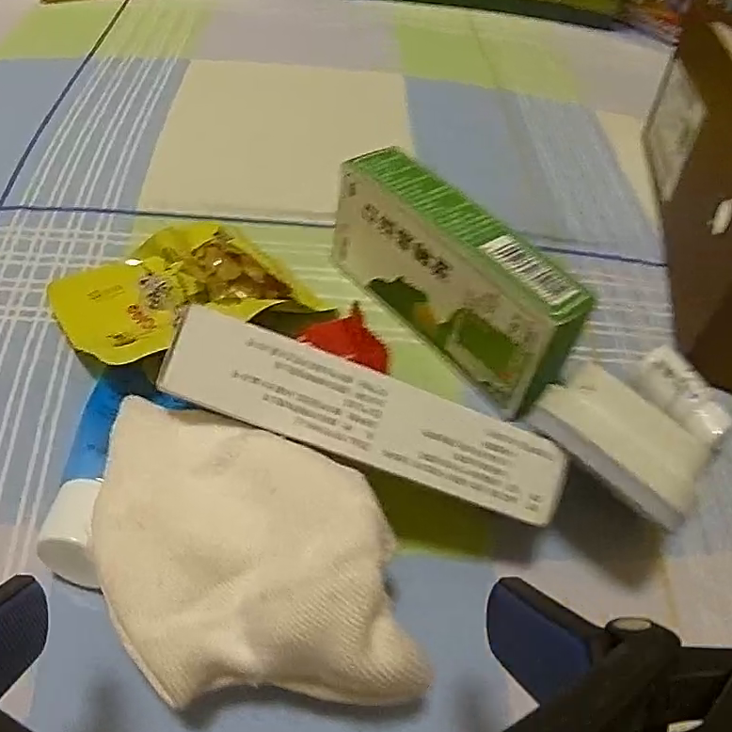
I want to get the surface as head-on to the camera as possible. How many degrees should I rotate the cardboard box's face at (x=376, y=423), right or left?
Turn it 15° left.
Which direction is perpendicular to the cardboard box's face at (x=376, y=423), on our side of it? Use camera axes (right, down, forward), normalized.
(0.25, -0.13, -0.96)
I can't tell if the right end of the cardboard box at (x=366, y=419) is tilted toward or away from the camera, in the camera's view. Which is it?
Away.
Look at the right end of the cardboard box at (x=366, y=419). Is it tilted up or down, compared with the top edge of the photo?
Down.
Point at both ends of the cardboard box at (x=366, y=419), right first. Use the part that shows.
(x=559, y=496) and (x=171, y=343)
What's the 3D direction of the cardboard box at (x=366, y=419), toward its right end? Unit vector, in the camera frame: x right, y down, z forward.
(0.91, 0.37, 0.18)
